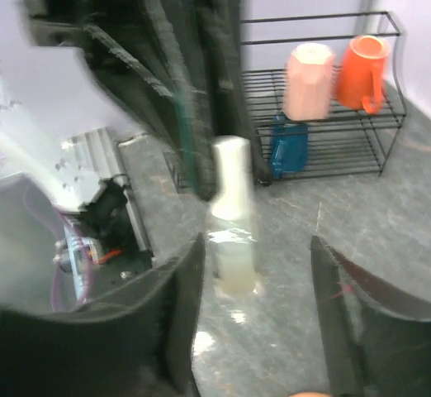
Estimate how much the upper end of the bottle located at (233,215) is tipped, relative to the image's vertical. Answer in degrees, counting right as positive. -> 0
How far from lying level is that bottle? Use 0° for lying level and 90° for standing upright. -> 43°
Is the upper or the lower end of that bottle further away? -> the lower end
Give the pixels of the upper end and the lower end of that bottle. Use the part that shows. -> (234,136) and (232,295)
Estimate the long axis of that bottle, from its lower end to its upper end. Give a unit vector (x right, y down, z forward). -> x=0.00, y=-0.99, z=-0.15
